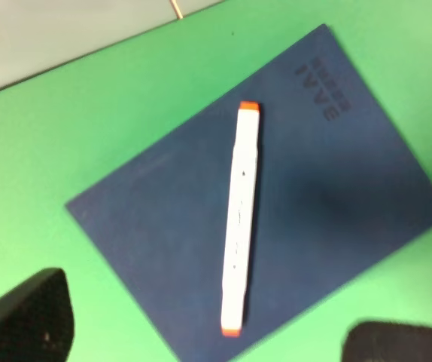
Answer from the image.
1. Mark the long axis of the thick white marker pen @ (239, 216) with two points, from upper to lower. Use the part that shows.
(249, 101) and (229, 336)
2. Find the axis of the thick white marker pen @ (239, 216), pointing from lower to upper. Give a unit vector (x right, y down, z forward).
x=0.08, y=-1.00, z=-0.01
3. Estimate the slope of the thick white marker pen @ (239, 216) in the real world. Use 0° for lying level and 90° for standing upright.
2 degrees
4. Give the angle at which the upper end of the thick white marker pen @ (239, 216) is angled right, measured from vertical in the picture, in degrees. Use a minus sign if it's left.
5
